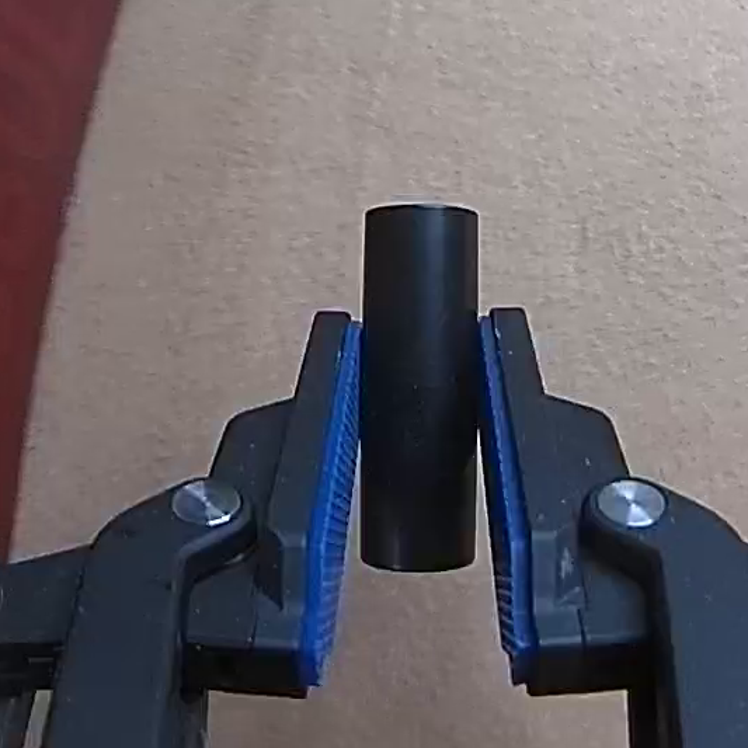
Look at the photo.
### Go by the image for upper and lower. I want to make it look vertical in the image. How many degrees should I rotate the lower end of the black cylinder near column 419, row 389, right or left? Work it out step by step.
Ends: lower column 424, row 571; upper column 413, row 205
Result: turn it 2 degrees left

